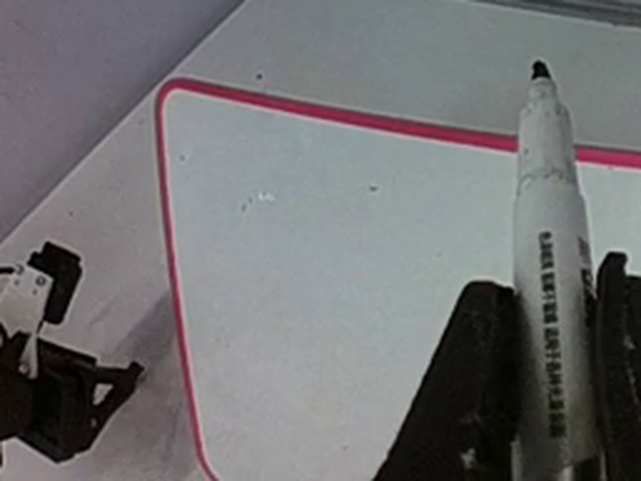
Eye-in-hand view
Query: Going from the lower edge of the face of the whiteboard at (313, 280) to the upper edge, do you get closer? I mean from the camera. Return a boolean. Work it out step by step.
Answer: Normal (right, down, forward): (-0.60, 0.38, -0.71)
Result: true
